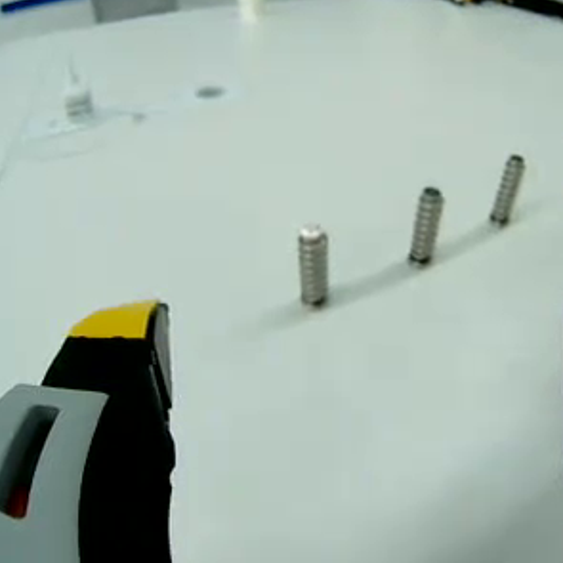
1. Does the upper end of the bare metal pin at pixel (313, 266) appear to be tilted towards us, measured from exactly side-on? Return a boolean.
true
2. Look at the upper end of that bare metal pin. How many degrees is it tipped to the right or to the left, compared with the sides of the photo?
left by 2 degrees
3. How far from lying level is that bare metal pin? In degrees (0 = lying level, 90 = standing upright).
89 degrees
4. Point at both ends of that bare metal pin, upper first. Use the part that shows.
(312, 226) and (315, 306)
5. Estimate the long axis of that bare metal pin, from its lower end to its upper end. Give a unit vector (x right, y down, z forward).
(-0.07, -0.66, -0.75)
